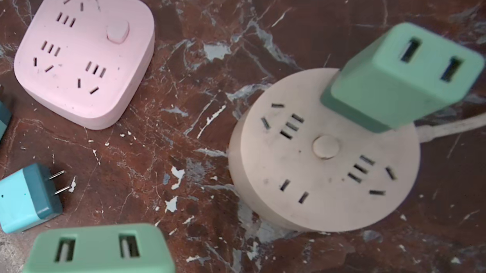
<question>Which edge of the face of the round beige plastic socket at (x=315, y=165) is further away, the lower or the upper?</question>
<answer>upper</answer>
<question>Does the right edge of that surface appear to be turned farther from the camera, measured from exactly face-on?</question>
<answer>yes</answer>
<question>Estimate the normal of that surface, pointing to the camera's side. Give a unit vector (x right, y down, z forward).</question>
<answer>x=0.29, y=-0.28, z=-0.92</answer>
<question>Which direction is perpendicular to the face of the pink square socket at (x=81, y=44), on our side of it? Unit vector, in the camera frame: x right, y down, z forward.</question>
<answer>x=0.29, y=-0.28, z=-0.91</answer>
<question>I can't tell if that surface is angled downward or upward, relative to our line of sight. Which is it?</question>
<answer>up</answer>
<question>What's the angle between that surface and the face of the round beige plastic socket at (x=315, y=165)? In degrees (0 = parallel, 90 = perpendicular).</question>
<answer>0 degrees</answer>
